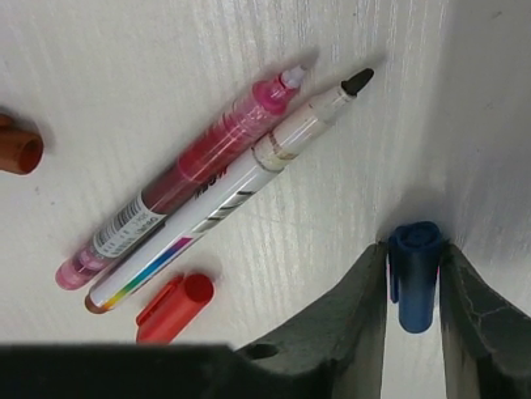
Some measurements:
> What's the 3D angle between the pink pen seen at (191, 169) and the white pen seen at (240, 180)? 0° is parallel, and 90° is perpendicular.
1 degree.
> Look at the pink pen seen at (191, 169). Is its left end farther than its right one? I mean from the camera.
Yes.
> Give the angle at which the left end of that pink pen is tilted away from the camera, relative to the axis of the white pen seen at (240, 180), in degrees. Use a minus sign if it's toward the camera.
1
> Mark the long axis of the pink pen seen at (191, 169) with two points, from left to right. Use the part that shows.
(62, 287) and (303, 68)
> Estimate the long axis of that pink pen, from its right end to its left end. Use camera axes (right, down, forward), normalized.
x=-0.59, y=0.46, z=0.66
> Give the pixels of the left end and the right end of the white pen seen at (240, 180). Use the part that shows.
(90, 310) and (371, 68)
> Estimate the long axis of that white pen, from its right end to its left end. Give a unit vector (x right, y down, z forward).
x=-0.58, y=0.48, z=0.65
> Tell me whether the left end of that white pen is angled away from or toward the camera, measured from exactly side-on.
Away from the camera.
